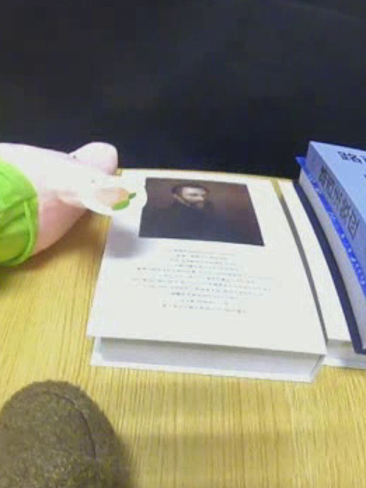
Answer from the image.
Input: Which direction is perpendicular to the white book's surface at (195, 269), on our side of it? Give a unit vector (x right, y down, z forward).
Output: (0.05, -0.82, -0.58)
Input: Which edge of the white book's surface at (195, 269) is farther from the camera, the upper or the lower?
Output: Upper
